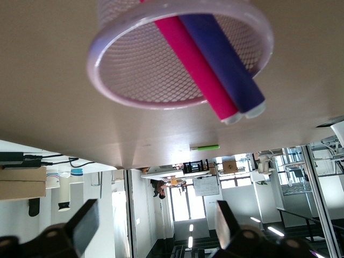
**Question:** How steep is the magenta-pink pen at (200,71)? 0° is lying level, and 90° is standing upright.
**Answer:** 51°.

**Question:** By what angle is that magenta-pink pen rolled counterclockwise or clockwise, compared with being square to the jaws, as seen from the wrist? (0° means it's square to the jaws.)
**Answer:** Counterclockwise by 35°.

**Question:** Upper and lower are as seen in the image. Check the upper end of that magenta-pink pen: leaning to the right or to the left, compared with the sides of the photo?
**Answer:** To the left.

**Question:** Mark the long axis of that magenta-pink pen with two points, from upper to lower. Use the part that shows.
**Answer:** (163,14) and (234,123)

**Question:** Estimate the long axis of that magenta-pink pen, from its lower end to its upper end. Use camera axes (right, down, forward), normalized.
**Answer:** [-0.58, -0.79, -0.19]

